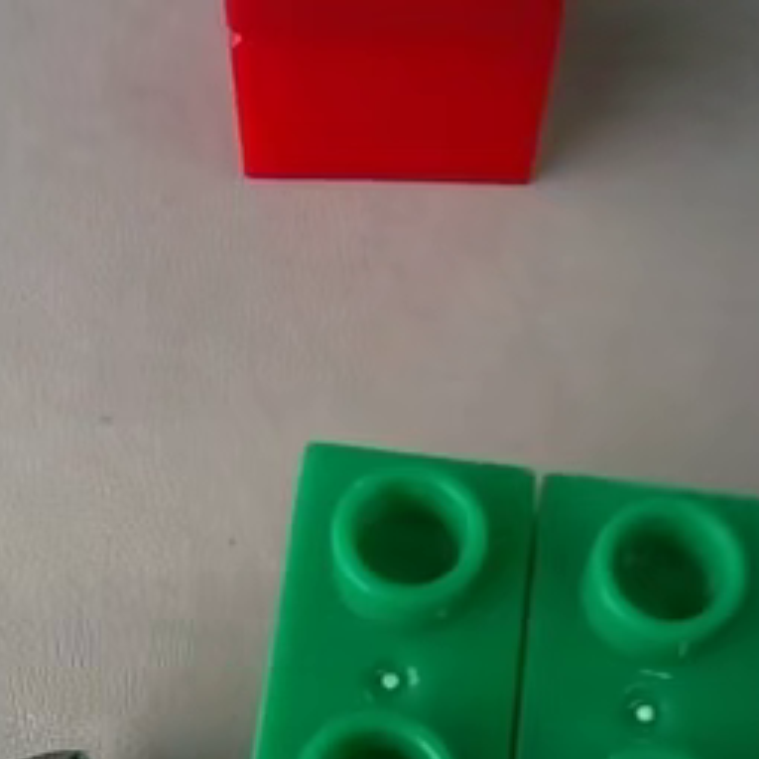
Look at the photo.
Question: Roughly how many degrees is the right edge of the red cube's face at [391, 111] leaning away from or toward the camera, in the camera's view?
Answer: 3 deg away from the camera

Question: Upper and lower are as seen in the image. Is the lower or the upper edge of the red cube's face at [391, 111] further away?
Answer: The lower edge

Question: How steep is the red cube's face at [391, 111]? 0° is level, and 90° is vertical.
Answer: 89 deg

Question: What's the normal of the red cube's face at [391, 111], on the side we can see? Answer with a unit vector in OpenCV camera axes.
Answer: [0.03, 0.84, -0.54]

